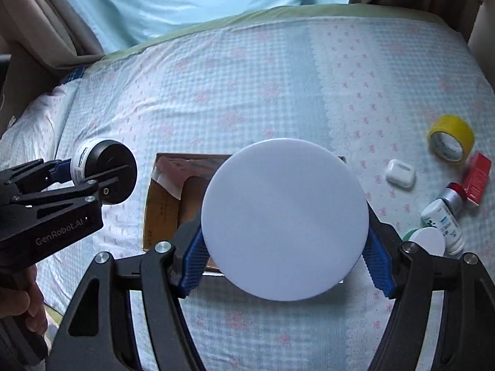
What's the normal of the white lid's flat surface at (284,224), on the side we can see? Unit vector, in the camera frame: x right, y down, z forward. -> (-0.19, -0.09, -0.98)
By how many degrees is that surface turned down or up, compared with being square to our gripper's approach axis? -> 30 deg up
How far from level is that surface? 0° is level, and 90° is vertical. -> 10 deg
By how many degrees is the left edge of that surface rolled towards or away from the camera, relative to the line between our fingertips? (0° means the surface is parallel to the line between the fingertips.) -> 2 deg away
